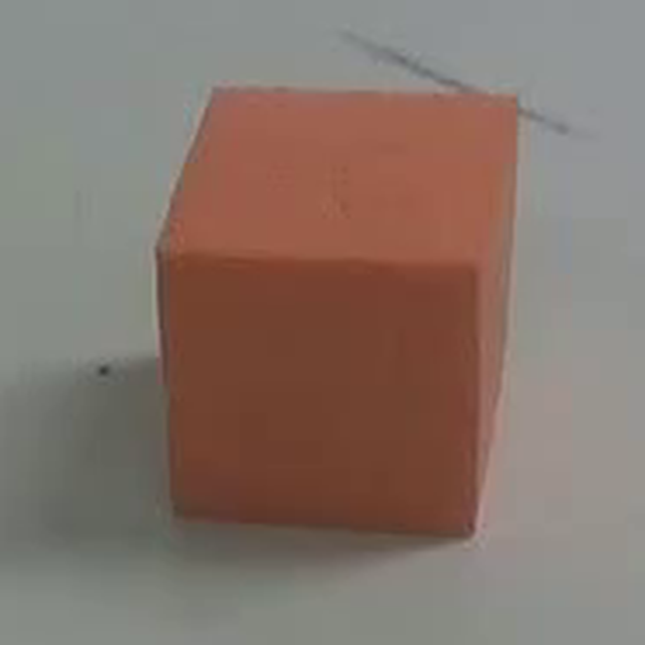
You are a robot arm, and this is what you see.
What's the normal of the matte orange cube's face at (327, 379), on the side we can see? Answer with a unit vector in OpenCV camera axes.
[-0.16, 0.57, -0.81]
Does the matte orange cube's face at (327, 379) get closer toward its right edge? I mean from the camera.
Yes
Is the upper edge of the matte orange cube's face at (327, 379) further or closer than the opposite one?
Closer
